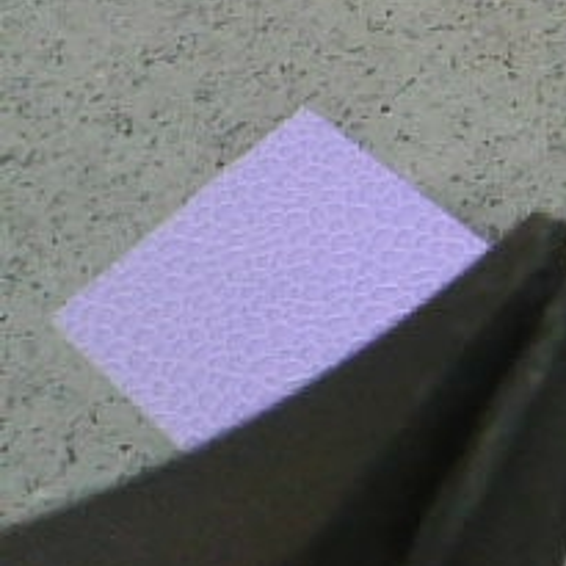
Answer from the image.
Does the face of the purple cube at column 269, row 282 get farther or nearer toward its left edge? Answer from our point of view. farther
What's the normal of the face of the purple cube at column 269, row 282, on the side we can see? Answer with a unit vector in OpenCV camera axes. [-0.35, -0.46, -0.82]
